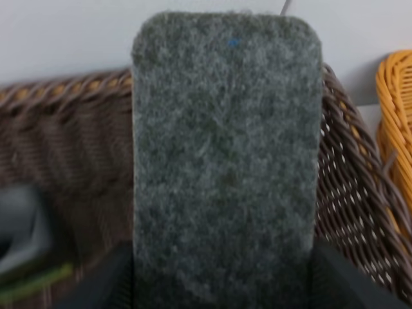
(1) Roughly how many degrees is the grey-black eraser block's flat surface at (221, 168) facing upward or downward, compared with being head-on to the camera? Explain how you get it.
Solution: Normal (right, down, forward): x=0.04, y=0.06, z=-1.00
Result: 5° down
